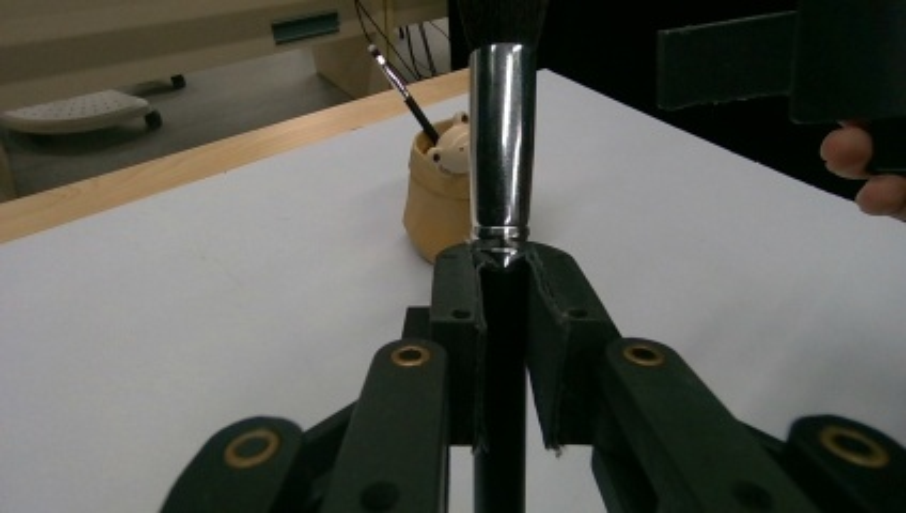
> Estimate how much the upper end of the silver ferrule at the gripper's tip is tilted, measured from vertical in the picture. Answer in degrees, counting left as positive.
-2
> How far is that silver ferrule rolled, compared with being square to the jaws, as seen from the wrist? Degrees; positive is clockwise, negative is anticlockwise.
1
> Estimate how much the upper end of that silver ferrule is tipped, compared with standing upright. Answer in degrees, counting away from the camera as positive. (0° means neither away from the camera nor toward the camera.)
36
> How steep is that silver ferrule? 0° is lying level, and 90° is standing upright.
54°.
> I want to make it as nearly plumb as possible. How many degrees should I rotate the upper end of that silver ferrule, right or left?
Turn it right by 5°.
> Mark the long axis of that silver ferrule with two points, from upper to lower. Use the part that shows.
(506, 44) and (499, 244)
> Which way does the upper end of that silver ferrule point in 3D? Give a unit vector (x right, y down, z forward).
x=0.02, y=-0.99, z=-0.12
